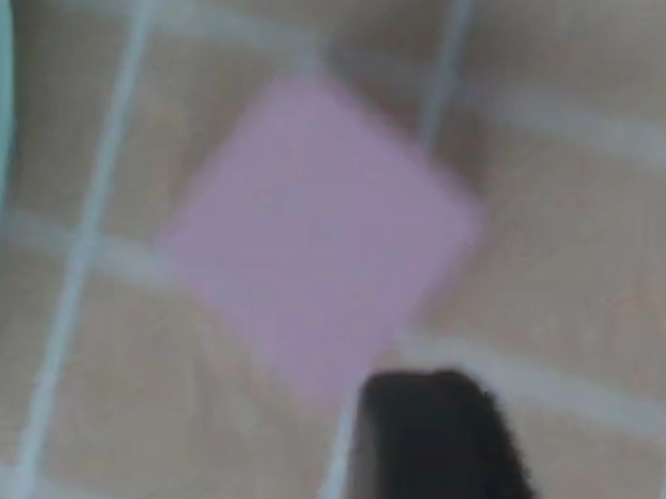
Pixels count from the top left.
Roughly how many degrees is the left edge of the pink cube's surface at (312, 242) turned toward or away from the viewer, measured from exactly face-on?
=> 3 degrees away from the viewer
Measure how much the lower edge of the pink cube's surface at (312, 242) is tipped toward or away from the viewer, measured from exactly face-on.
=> 4 degrees away from the viewer
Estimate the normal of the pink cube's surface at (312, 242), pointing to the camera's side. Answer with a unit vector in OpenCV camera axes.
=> [-0.05, 0.07, -1.00]
